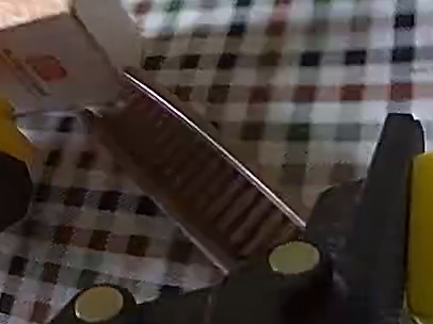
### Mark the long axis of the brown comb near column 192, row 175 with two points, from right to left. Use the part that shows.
column 282, row 256 and column 108, row 88

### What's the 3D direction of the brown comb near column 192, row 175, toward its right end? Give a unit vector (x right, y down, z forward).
(0.59, 0.51, -0.63)

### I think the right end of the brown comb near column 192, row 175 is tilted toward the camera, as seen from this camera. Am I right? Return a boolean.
true

